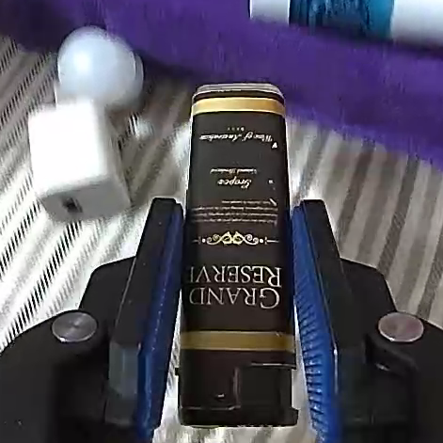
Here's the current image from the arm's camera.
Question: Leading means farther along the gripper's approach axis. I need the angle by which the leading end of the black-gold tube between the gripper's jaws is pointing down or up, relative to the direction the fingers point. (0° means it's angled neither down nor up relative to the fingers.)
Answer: 40 degrees up.

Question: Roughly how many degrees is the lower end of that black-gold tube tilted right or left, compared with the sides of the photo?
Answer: 1 degree left.

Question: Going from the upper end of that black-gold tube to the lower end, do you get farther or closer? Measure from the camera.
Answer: Closer.

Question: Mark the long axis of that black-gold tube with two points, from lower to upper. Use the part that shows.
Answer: [235, 426] and [241, 84]

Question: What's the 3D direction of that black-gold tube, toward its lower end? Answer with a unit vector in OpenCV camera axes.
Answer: x=-0.03, y=0.94, z=-0.34

